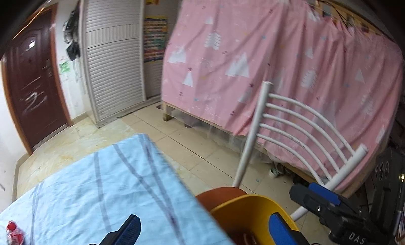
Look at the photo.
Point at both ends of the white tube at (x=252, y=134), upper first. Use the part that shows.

(x=266, y=81) and (x=235, y=187)

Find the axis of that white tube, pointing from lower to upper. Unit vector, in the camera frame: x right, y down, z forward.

x=0.11, y=-0.92, z=-0.37

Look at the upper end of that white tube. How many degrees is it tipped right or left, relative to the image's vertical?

16° right

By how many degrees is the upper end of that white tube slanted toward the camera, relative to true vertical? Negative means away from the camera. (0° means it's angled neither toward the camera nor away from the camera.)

-7

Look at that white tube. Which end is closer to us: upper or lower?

upper

